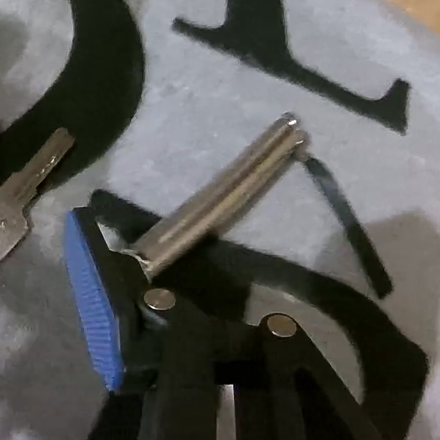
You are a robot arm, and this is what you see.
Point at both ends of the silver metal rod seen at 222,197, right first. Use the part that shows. 300,123 and 138,264
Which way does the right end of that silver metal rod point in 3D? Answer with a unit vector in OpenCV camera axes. (0.65, -0.54, 0.53)
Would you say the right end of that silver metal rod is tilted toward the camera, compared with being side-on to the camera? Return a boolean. false
